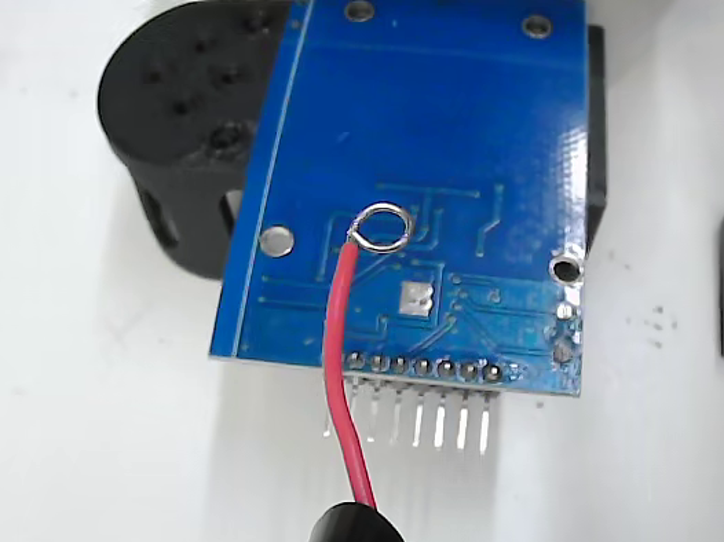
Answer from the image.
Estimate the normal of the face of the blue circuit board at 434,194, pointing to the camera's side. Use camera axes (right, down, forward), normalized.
x=-0.08, y=-0.44, z=-0.89
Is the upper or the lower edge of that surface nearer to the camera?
lower
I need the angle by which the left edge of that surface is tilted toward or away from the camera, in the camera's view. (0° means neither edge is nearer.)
1° away
